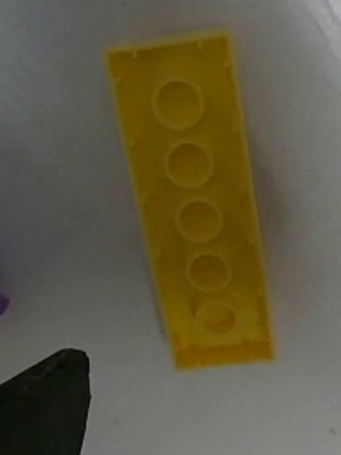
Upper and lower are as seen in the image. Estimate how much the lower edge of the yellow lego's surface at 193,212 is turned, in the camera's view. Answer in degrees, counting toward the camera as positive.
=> -23
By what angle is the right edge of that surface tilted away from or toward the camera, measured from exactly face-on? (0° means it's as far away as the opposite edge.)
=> toward the camera by 5°
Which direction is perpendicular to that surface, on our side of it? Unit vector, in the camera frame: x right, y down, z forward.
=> [-0.11, 0.41, -0.90]
